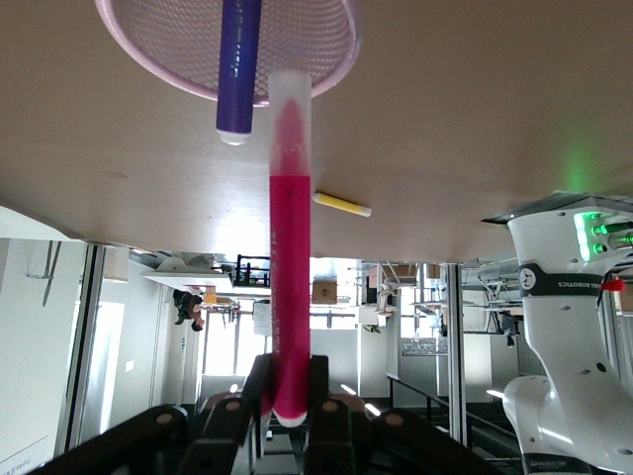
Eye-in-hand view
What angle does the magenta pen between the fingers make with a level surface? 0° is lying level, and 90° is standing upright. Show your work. Ends: lower column 289, row 426; upper column 291, row 71
Axis, upper to lower (right, down, forward): [-0.01, 1.00, 0.07]
Up: [-0.03, 0.98, -0.20]
Result: 74 deg
